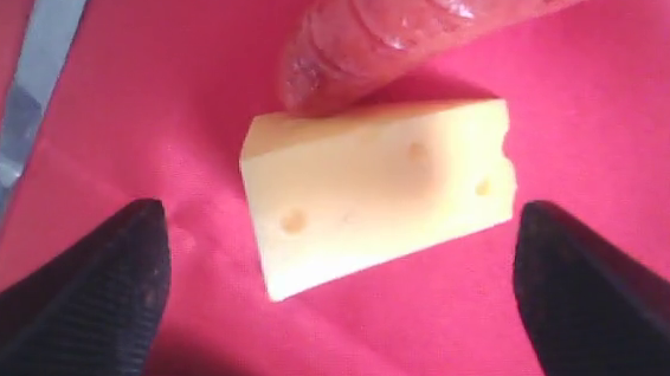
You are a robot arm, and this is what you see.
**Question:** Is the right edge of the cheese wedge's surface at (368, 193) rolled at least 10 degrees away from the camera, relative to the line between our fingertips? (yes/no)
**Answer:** Yes

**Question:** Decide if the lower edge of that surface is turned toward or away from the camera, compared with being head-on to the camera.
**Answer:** Away from the camera

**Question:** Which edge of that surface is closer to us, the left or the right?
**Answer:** The left edge

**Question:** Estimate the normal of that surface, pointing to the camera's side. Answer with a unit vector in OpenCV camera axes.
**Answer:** [0.37, 0.18, -0.91]

